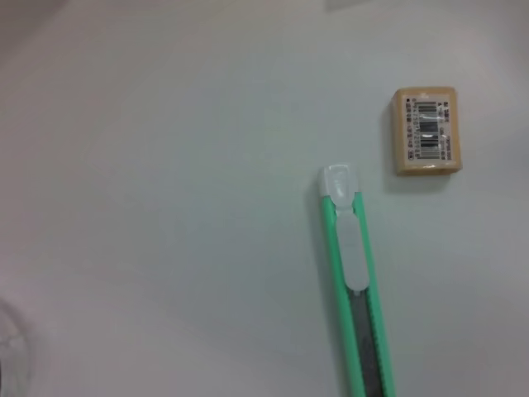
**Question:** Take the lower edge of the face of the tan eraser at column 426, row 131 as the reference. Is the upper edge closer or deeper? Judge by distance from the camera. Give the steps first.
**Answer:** Normal (right, down, forward): (-0.01, -0.17, -0.99)
Result: deeper

